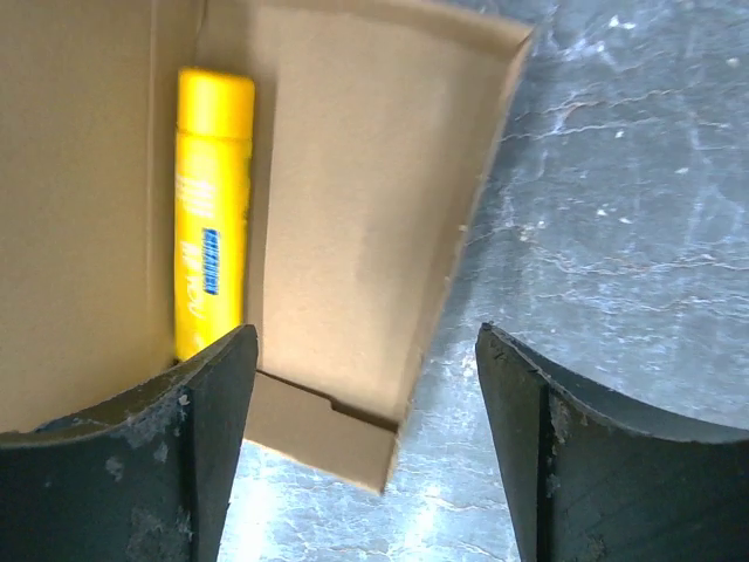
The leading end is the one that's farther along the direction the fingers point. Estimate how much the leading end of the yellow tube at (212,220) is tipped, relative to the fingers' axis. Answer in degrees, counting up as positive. 68
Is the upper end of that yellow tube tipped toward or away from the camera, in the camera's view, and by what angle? 25° toward
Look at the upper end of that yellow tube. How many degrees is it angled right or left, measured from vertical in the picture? 2° right
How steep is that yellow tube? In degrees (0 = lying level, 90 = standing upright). 9°
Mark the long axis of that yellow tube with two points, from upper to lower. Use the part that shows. (218,72) and (207,359)
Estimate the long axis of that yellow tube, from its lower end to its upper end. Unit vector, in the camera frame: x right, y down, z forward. (0.19, -0.87, -0.46)
